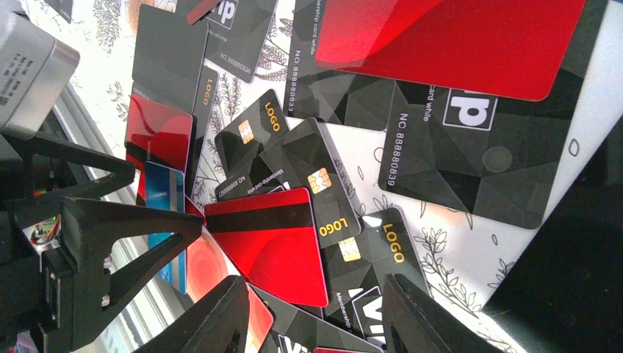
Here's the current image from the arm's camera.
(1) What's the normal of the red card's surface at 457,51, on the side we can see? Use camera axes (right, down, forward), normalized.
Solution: [-0.60, 0.07, -0.79]
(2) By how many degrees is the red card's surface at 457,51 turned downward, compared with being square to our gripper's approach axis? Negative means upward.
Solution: -21
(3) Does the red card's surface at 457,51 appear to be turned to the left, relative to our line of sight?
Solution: Yes
